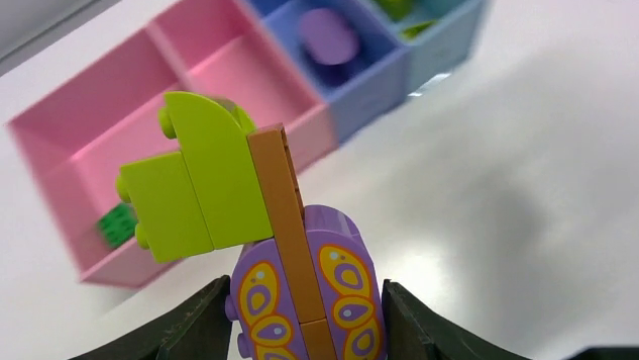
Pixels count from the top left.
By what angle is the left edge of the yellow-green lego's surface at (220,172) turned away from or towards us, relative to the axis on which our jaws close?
2° towards.
